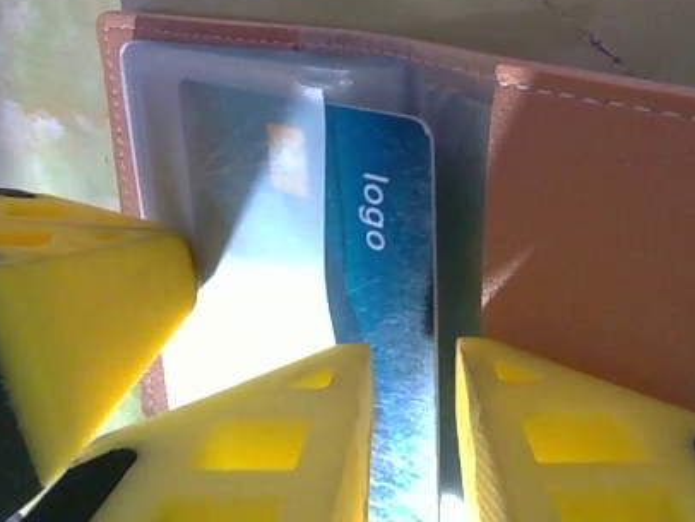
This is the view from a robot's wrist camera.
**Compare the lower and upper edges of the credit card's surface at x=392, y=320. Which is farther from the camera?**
lower

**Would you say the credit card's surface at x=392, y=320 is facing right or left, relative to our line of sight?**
left

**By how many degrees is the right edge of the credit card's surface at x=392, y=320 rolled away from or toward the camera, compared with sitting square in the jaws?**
30° toward

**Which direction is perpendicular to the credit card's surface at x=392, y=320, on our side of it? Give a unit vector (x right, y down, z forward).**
(-0.56, 0.40, -0.72)

